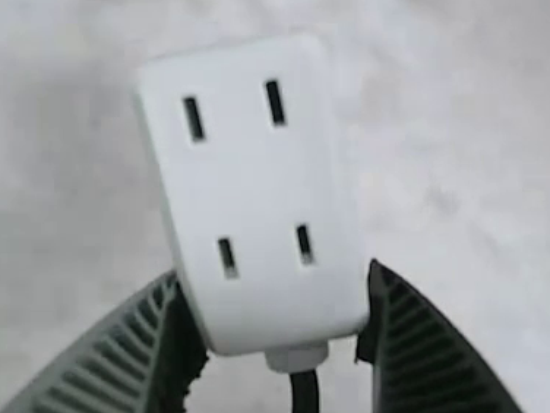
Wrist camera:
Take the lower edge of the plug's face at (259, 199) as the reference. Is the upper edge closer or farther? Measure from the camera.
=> closer
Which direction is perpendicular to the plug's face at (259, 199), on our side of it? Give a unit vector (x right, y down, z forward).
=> (0.05, 0.34, -0.94)
